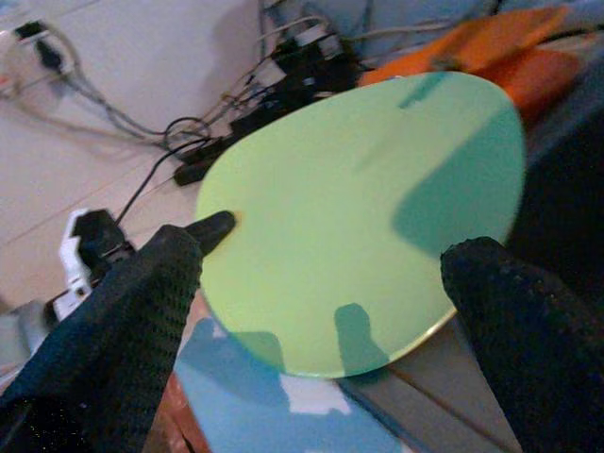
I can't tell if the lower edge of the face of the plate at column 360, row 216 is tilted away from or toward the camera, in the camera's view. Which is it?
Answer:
Toward
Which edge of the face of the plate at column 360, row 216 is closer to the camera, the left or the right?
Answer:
Right
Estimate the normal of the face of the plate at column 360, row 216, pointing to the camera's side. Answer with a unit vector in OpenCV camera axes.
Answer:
(-0.50, -0.55, -0.67)
